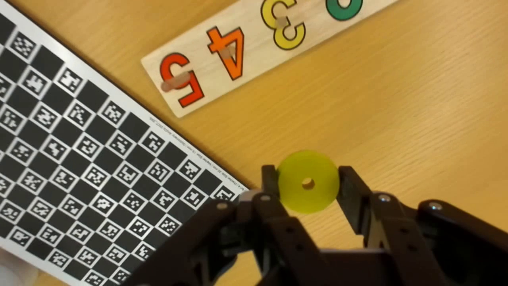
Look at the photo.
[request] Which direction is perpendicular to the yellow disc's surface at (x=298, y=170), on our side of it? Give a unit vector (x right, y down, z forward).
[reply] (0.02, 0.22, -0.98)
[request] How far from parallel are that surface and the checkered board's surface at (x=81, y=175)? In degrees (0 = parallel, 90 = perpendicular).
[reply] 6°
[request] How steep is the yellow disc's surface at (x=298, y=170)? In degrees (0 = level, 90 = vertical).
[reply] 6°
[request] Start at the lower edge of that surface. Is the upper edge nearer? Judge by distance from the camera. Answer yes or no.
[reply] yes
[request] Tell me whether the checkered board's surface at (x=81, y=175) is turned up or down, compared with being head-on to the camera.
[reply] down
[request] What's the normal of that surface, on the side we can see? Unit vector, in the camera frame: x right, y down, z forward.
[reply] (0.05, 0.32, -0.95)
